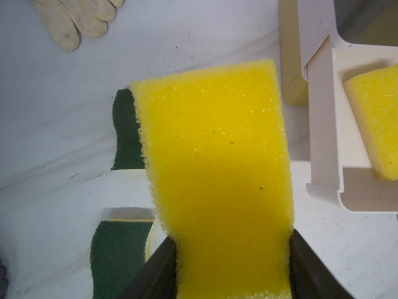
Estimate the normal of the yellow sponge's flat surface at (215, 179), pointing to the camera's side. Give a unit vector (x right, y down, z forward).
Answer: (-0.17, 0.09, -0.98)
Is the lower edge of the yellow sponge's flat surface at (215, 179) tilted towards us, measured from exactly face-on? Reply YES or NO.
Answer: NO
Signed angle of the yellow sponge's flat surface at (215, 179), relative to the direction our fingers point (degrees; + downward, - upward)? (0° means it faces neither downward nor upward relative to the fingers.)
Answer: -26
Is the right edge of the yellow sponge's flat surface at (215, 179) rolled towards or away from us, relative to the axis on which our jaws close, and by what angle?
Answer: 1 deg away from us
